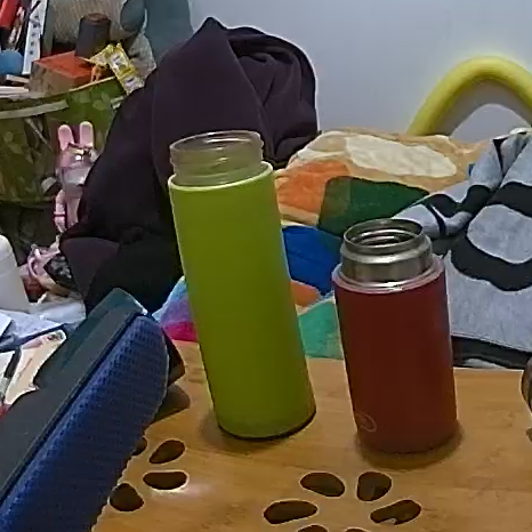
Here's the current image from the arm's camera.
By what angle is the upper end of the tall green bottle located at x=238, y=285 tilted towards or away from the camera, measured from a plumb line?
3 deg away

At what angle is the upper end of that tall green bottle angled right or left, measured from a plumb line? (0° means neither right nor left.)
1 deg right

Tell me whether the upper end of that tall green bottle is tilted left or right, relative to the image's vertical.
left

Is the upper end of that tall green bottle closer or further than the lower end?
closer

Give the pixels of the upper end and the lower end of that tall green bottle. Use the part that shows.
x=213, y=132 and x=270, y=436

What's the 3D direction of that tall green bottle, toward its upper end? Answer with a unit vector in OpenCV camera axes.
(-0.15, -0.93, -0.34)

